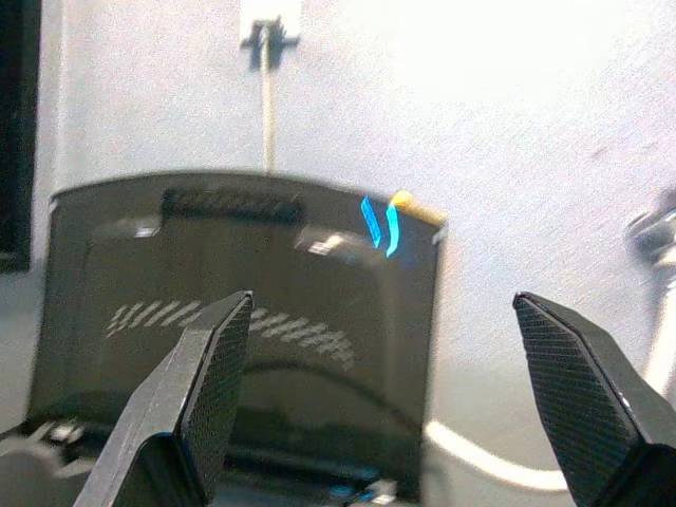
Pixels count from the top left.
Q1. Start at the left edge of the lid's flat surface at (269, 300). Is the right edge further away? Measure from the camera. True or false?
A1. false

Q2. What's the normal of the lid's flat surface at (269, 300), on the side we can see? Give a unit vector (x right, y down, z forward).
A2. (-0.12, 0.04, -0.99)

